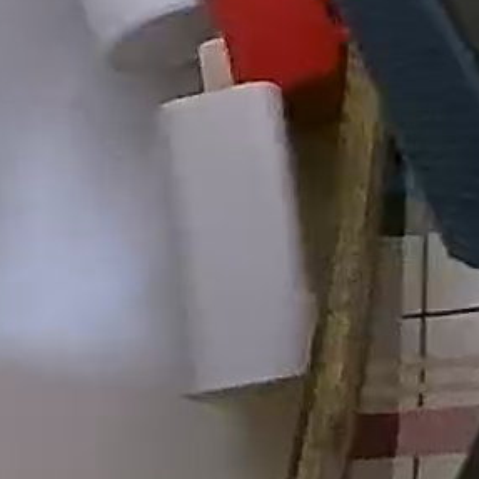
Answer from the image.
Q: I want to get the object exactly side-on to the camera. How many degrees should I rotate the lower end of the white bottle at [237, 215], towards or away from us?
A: Turn it 17 degrees away from us
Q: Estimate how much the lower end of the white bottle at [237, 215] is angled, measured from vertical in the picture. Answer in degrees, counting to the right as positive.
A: 8
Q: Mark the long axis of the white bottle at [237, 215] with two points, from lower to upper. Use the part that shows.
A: [260, 387] and [211, 41]
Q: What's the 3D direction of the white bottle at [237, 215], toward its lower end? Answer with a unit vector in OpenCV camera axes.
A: x=0.15, y=0.95, z=-0.26
